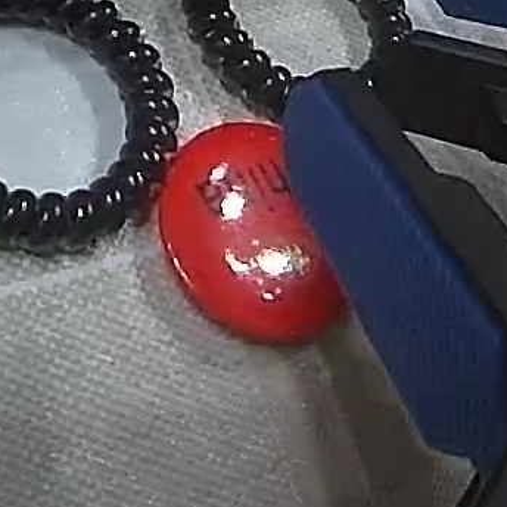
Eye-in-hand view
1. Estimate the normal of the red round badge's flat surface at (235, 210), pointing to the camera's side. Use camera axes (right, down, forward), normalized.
x=0.28, y=-0.43, z=-0.86
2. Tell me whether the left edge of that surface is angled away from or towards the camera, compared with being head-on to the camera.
Towards.
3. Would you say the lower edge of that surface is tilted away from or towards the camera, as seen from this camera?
Towards.
